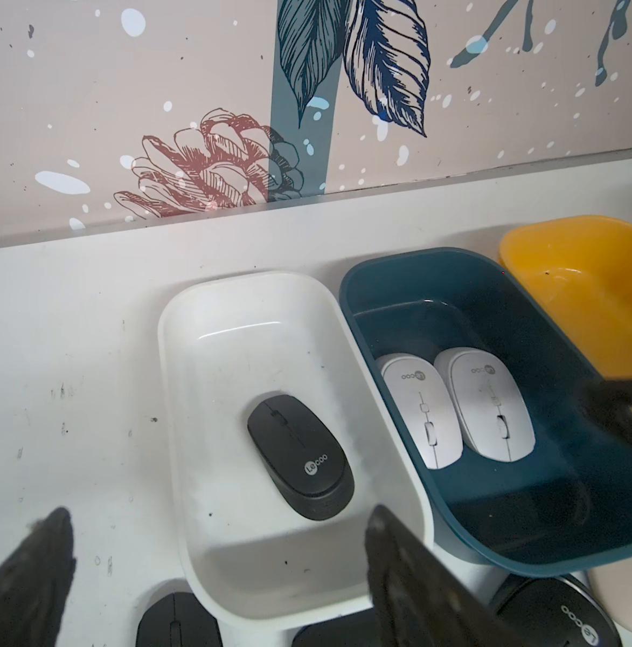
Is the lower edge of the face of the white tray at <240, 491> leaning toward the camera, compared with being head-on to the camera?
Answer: Yes
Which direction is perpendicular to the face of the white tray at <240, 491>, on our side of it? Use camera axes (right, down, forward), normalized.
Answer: x=0.17, y=-0.59, z=-0.79
